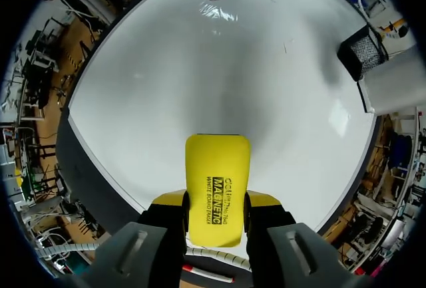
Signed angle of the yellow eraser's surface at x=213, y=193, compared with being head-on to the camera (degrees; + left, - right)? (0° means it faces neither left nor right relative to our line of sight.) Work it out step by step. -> Normal (right, down, forward): x=-0.04, y=0.05, z=-1.00
Result: 2
